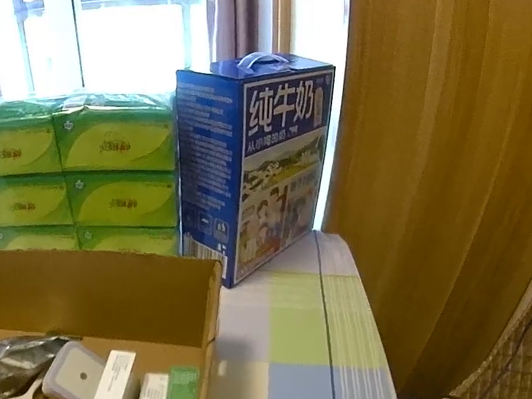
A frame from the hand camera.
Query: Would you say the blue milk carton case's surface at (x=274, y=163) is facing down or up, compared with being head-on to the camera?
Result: Down
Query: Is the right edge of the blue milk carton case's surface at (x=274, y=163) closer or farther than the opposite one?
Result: Farther
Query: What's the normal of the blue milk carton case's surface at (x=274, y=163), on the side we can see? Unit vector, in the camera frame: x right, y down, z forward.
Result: (0.81, 0.34, -0.47)
